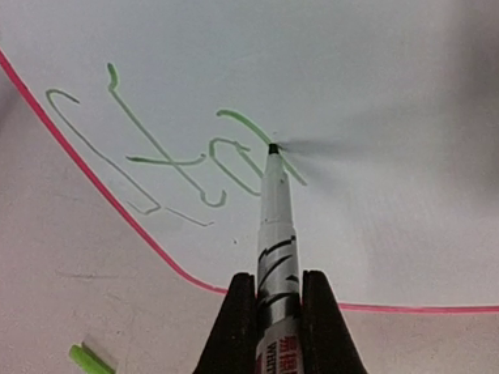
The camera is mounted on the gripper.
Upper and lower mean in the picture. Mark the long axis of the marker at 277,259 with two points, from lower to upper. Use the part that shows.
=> 279,373 and 276,144
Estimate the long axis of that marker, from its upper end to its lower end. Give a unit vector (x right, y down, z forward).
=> x=-0.05, y=0.50, z=-0.86
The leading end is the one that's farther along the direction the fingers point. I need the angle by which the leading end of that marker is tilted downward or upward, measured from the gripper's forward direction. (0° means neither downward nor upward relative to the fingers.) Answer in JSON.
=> {"direction": "down", "degrees": 12}
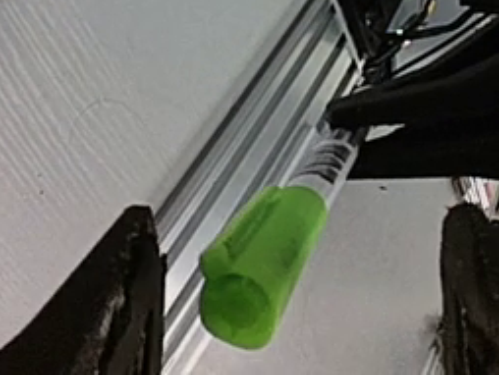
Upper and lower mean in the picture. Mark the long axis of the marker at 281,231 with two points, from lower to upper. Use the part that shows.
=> 211,334 and 348,127
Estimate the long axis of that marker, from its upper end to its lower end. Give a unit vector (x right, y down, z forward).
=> x=-0.30, y=0.34, z=-0.89
